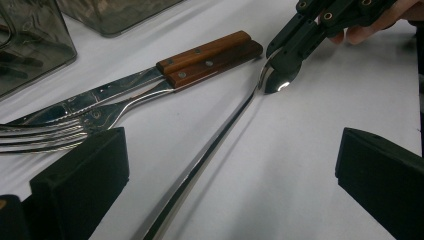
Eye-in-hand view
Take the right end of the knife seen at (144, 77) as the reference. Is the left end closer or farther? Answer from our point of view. Closer.
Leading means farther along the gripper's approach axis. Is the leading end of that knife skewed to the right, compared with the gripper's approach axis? Yes.
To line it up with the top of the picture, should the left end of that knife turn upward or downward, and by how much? Turn it 22° up.
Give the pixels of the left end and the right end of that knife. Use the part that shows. (14, 131) and (249, 33)
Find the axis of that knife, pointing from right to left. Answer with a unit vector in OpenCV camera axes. [-0.80, 0.46, -0.39]
